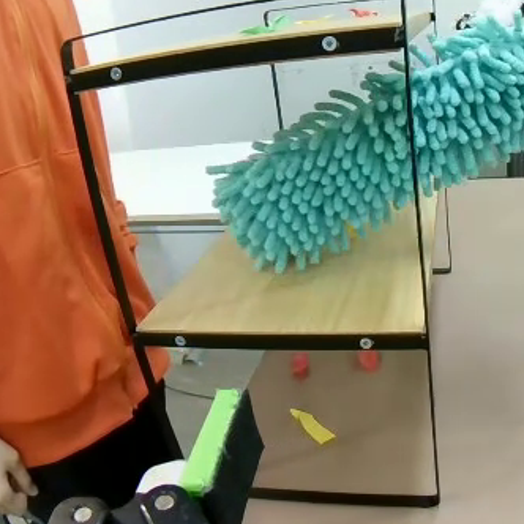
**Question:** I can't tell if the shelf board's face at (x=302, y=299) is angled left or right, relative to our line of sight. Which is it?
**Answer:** left

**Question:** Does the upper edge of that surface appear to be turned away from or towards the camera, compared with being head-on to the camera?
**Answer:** away

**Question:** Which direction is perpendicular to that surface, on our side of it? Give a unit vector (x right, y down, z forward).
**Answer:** x=-0.17, y=-0.90, z=-0.41

